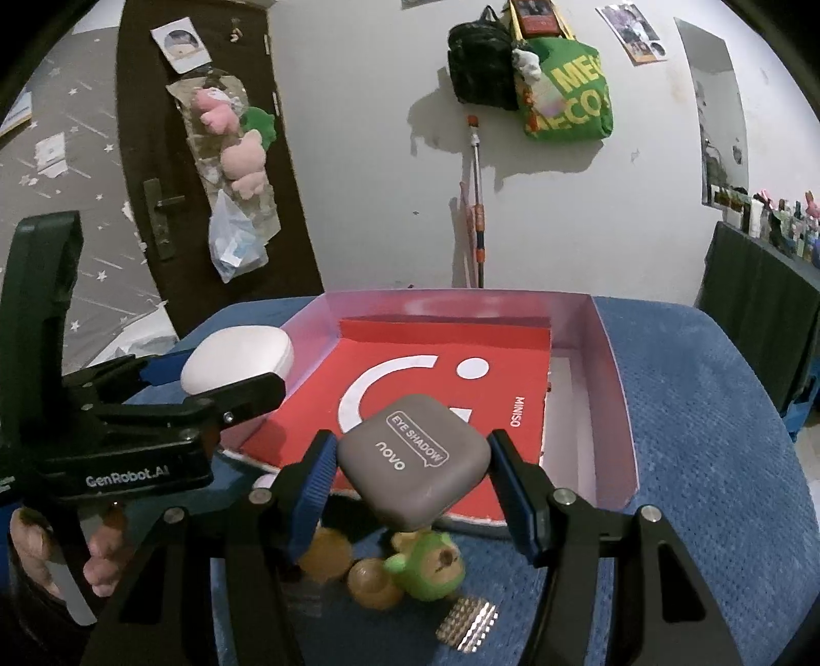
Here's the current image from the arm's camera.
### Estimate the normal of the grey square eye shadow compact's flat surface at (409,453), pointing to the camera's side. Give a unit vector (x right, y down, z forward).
x=-0.16, y=-0.80, z=-0.58

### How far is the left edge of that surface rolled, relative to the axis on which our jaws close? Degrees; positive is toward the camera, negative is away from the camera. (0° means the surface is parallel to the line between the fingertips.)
-9

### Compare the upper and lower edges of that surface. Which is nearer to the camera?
Lower.

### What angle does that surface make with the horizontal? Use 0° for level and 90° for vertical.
6 deg.

